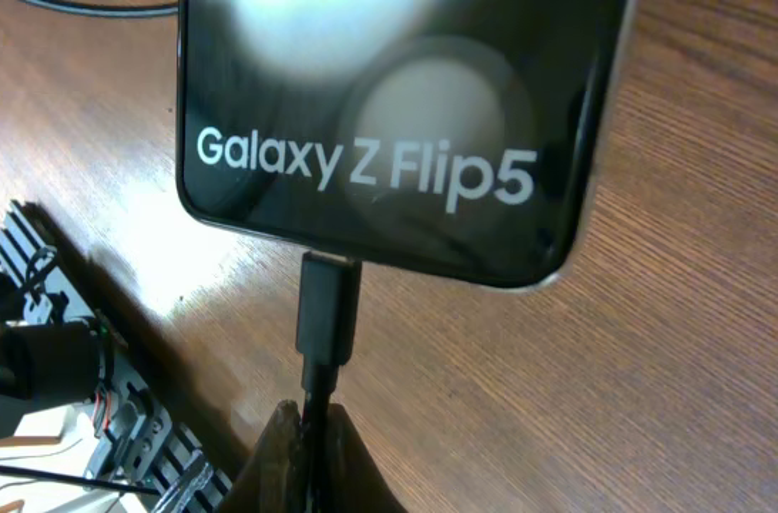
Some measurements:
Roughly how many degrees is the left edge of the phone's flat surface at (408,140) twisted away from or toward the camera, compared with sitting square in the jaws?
Away from the camera by 26°
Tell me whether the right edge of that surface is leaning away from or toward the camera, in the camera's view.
Toward the camera
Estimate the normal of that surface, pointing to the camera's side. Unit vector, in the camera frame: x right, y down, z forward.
[-0.31, 0.16, -0.94]
